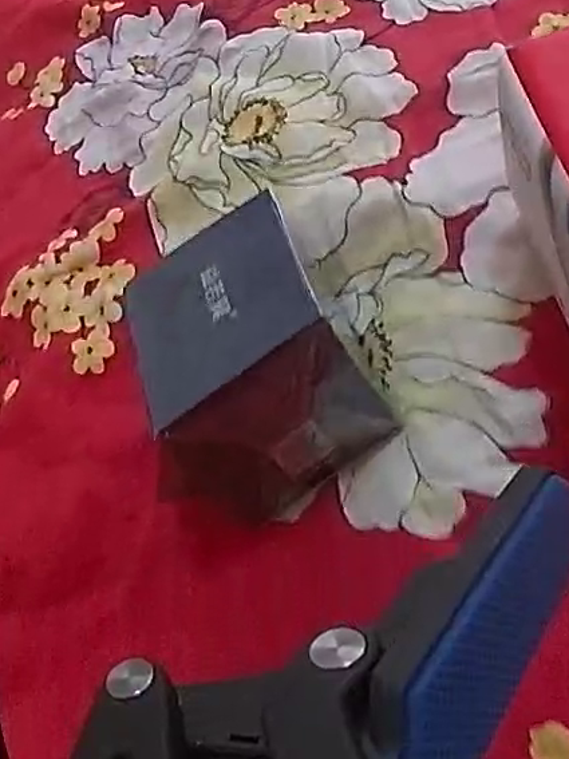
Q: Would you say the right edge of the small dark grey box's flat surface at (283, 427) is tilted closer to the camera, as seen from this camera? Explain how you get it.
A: Normal (right, down, forward): (0.29, 0.67, -0.68)
Result: no
